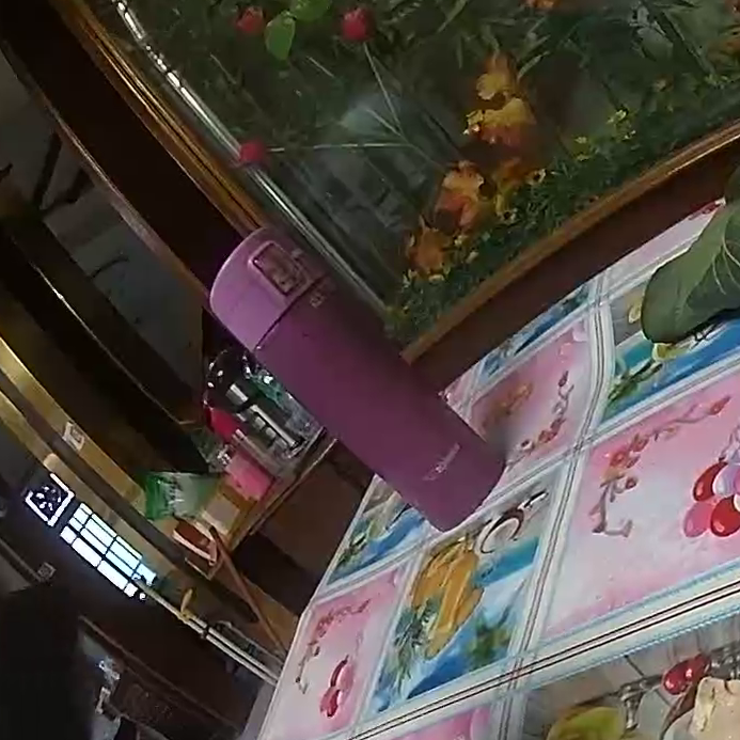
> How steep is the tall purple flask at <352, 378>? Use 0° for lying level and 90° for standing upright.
87 deg
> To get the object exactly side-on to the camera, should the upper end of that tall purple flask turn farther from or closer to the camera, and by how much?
turn it 6 deg farther from the camera
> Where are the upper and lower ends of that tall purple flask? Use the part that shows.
<236, 248> and <478, 506>
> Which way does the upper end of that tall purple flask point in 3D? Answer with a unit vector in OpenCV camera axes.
x=-0.69, y=-0.71, z=-0.11
